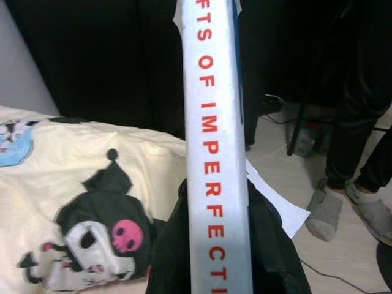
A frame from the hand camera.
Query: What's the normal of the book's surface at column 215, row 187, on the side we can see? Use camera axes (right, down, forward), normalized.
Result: [-0.19, -0.12, -0.97]
